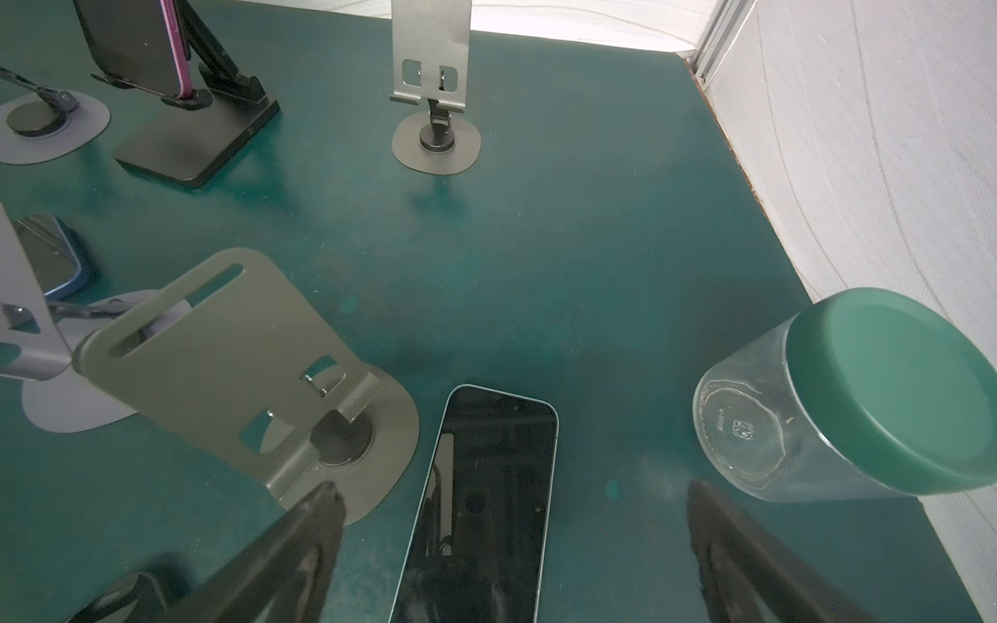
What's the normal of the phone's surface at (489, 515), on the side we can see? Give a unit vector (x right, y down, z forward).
(0.09, -0.48, -0.87)

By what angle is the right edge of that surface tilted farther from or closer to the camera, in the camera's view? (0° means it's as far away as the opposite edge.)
4 degrees farther

